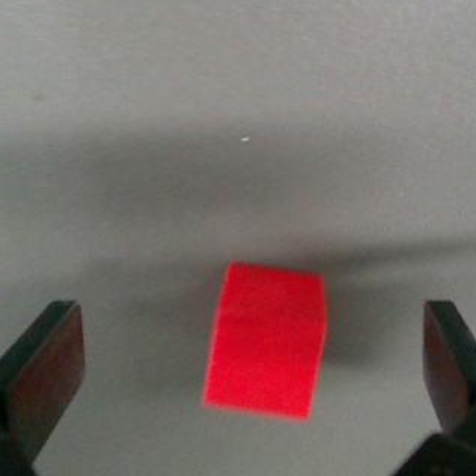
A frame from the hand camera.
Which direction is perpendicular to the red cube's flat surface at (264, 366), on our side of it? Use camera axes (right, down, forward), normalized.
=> [-0.07, 0.31, -0.95]
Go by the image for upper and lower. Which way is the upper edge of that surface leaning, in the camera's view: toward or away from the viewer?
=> Toward the viewer
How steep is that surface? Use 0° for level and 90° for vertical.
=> 2°
